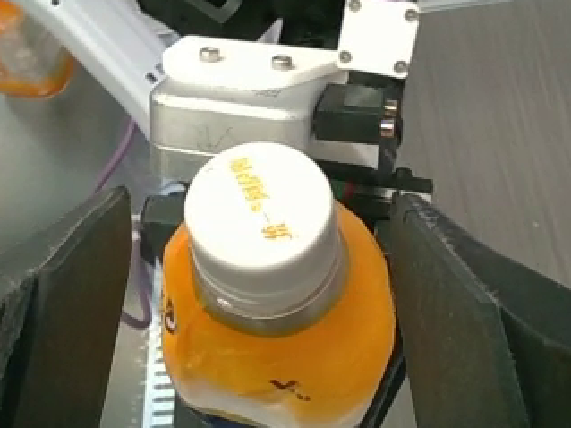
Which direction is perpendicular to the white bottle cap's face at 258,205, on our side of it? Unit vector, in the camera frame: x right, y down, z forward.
(-0.04, -0.48, -0.88)

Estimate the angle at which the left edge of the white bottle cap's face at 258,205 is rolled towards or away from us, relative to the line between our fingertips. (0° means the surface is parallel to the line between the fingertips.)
4 degrees away

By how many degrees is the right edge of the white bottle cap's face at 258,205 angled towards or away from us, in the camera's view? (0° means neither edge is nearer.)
5 degrees towards

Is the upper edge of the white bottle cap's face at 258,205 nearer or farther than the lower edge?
farther

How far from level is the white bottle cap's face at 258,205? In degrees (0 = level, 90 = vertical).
6 degrees

